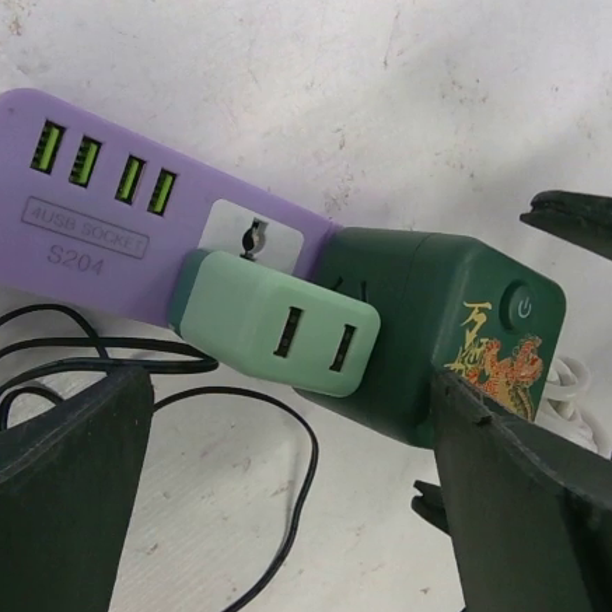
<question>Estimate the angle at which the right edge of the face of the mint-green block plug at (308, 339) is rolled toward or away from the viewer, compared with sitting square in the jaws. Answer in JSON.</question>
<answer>{"direction": "away", "degrees": 32}</answer>
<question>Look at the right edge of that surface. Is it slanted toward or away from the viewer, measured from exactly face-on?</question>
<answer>away</answer>
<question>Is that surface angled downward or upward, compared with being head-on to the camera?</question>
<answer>down</answer>
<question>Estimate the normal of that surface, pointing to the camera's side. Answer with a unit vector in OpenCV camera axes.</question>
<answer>x=0.52, y=0.21, z=-0.83</answer>
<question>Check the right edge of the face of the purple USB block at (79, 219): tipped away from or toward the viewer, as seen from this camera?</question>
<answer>away</answer>
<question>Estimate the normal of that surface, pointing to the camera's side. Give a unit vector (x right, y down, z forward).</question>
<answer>x=0.54, y=0.20, z=-0.82</answer>
